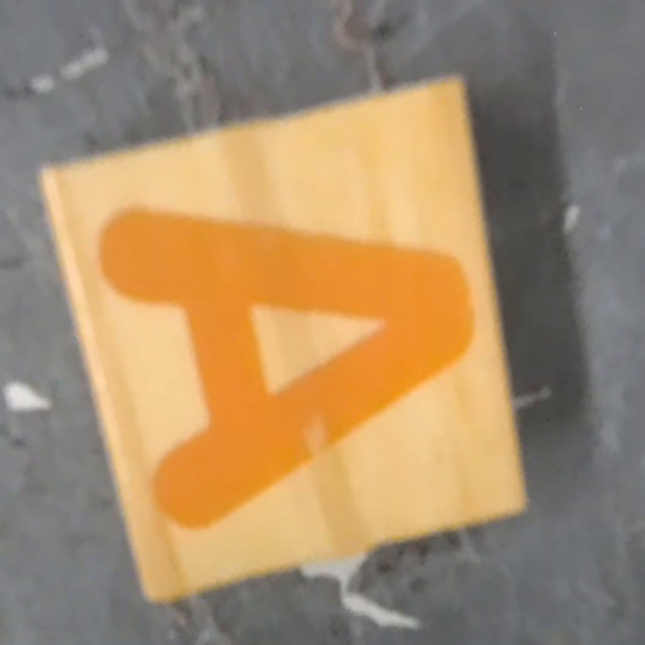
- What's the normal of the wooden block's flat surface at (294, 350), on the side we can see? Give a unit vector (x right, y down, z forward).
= x=0.07, y=0.16, z=-0.98
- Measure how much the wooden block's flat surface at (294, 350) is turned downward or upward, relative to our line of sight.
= down by 11 deg
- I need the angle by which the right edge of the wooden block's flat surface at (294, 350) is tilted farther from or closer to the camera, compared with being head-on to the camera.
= farther by 2 deg
